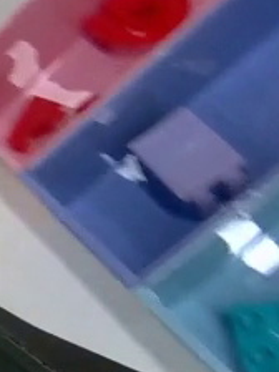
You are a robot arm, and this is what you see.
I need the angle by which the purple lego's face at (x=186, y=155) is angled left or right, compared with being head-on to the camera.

left by 4 degrees

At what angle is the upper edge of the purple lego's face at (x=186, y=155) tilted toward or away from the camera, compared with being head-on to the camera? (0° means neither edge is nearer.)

away from the camera by 18 degrees

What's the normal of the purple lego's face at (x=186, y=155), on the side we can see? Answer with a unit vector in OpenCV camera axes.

(-0.11, -0.28, -0.95)

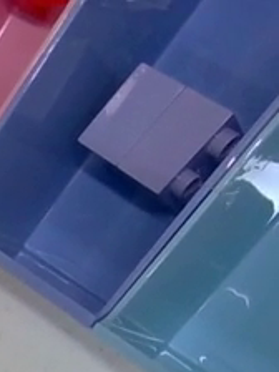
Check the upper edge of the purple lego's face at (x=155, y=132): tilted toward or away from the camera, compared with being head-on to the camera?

away from the camera

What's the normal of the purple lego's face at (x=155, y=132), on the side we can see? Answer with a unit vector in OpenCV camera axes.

(-0.26, -0.25, -0.93)

